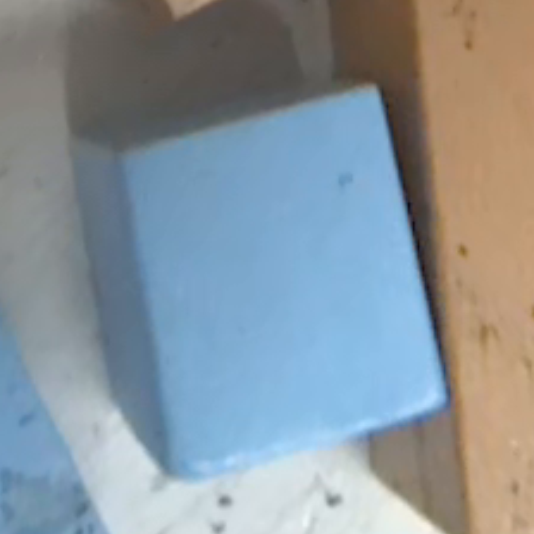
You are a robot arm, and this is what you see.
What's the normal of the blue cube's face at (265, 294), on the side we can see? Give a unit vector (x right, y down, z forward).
[0.27, 0.12, -0.96]

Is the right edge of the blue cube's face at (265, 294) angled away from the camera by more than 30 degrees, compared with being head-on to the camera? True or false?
False

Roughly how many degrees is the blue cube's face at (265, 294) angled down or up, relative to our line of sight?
Down by 8 degrees

